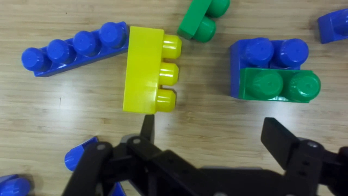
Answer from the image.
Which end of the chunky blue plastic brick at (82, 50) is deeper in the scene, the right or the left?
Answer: Left.
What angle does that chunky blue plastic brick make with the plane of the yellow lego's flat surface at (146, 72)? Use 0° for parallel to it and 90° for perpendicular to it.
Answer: 2°.
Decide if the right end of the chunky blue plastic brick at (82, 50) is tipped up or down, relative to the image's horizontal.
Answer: Up.
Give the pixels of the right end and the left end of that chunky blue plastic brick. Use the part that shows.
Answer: (130, 34) and (25, 69)
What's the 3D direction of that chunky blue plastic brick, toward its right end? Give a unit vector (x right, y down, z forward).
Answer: (0.96, -0.28, -0.08)
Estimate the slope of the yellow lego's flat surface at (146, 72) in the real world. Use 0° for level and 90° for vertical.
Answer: 2°.
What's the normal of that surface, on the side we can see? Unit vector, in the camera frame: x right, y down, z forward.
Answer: (-0.01, 0.07, -1.00)
